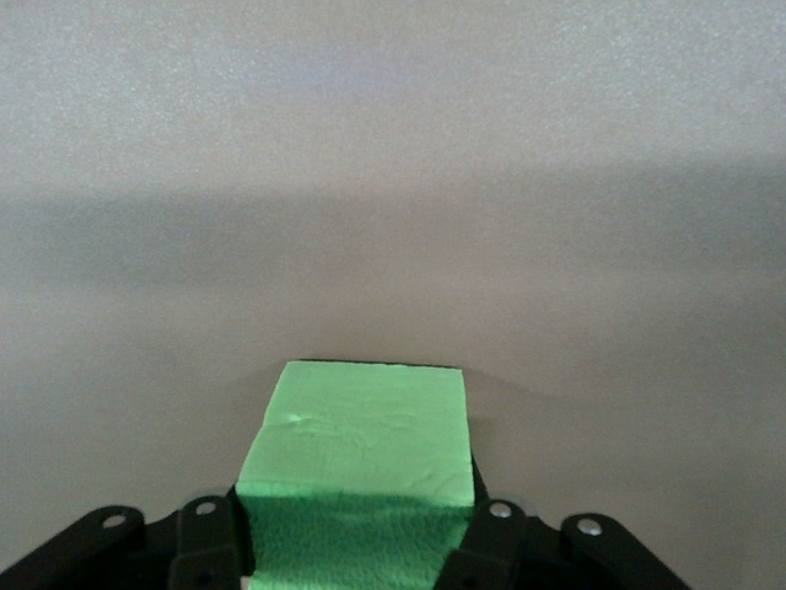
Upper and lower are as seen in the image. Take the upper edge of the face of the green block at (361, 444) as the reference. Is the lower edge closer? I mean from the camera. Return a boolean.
true
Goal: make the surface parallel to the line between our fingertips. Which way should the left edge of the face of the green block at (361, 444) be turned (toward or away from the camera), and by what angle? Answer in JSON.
{"turn": "away", "degrees": 2}
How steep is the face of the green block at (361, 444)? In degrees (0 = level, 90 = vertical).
80 deg
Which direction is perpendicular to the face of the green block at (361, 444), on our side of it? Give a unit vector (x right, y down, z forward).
x=0.01, y=-0.89, z=-0.46
